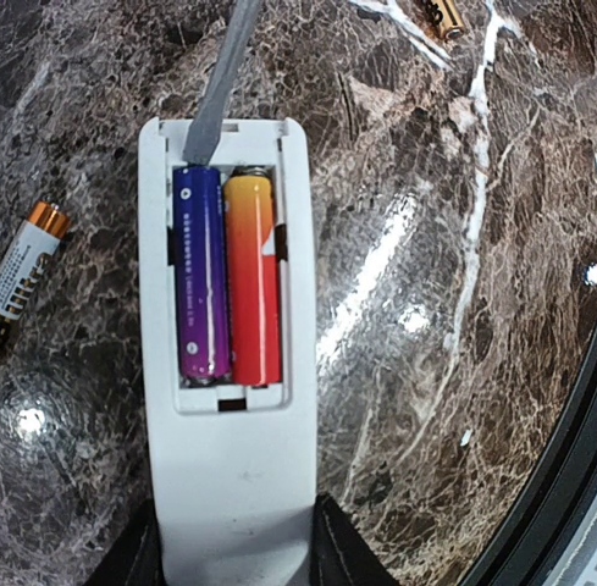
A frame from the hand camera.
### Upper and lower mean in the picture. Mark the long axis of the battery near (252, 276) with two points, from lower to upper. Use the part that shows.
(257, 385) and (246, 168)

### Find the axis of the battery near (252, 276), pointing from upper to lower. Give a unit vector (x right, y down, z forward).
[0.05, 1.00, 0.01]

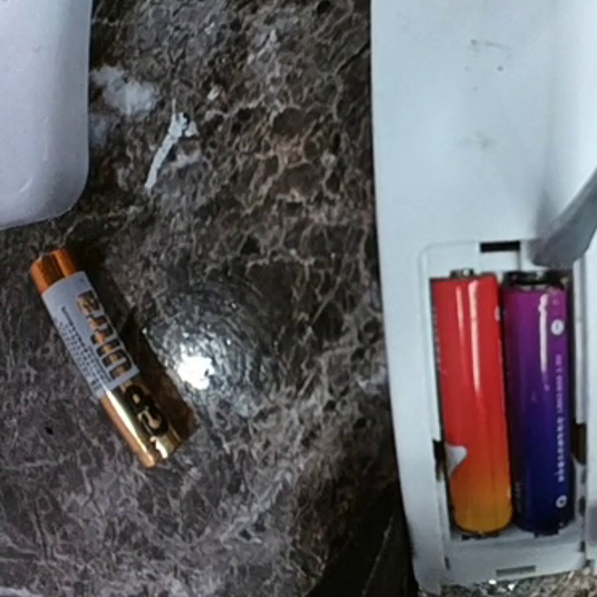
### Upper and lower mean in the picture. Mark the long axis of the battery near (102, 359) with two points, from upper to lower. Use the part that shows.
(45, 254) and (169, 457)

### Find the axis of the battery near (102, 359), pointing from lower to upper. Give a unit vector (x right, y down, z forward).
[-0.54, -0.84, -0.04]

